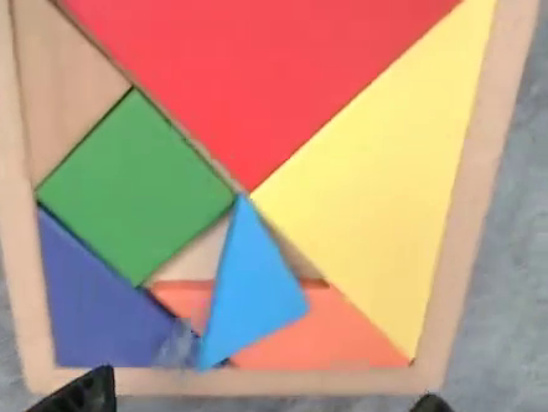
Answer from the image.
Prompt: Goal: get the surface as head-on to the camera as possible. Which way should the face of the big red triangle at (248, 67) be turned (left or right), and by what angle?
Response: turn it left by 8°

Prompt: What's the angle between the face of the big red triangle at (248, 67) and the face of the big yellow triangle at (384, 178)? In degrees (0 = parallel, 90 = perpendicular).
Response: 0°

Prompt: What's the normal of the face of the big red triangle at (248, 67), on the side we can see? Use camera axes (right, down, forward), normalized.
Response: x=0.18, y=0.31, z=-0.94

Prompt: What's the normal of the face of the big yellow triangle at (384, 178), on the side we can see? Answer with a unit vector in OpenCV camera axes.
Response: x=0.18, y=0.31, z=-0.93

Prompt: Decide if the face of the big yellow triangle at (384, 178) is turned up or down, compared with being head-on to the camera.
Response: down

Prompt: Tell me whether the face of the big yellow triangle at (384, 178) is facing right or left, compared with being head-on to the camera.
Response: right

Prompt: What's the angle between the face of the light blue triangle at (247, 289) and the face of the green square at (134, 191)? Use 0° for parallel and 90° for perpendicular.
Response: 2°

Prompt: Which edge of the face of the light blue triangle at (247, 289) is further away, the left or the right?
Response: right

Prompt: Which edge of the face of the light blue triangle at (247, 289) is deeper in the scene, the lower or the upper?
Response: lower

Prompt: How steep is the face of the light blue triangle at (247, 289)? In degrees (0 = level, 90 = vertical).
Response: 1°

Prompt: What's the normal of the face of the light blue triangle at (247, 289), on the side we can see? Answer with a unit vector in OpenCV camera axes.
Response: x=0.18, y=0.31, z=-0.93

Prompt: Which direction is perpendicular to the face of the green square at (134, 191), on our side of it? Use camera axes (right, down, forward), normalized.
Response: x=0.15, y=0.32, z=-0.94

